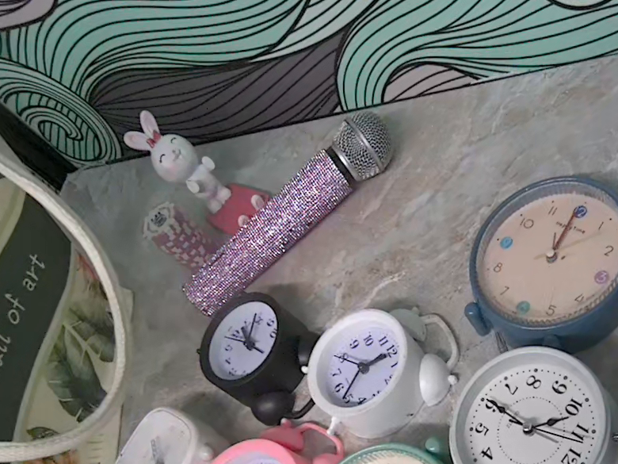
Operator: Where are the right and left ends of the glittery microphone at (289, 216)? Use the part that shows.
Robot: (385, 125) and (194, 306)
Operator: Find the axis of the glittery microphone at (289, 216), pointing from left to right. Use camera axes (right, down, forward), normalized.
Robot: x=0.75, y=-0.65, z=-0.08
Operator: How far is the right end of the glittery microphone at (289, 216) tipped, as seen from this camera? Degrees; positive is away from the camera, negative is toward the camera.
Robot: -6
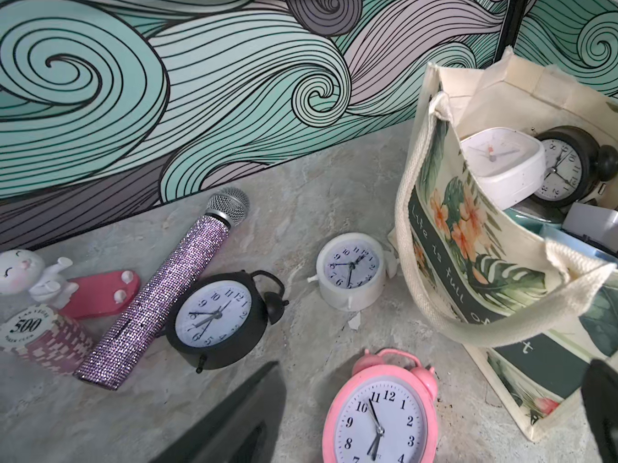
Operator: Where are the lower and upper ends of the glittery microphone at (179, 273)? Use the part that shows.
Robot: (93, 384) and (243, 191)
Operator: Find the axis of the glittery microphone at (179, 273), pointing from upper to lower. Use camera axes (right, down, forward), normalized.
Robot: x=-0.41, y=0.78, z=-0.47
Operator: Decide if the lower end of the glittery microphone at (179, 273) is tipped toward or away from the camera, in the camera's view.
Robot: Toward
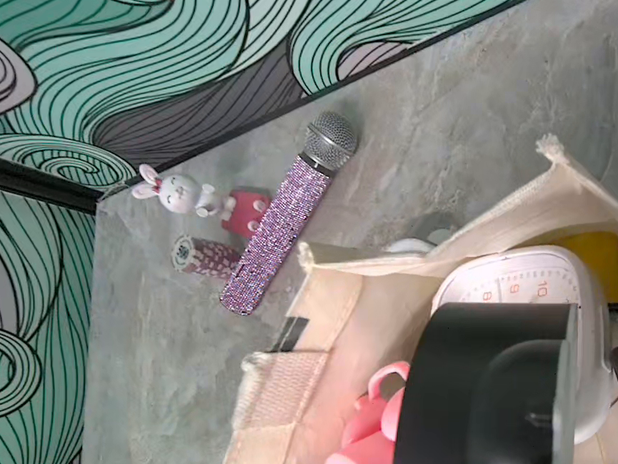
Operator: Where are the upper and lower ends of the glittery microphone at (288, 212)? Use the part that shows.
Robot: (343, 118) and (231, 310)
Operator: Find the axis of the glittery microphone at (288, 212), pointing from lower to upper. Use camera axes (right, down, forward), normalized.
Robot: x=0.49, y=-0.79, z=-0.38
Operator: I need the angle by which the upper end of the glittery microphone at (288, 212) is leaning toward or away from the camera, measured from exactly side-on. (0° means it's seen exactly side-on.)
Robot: 23° toward
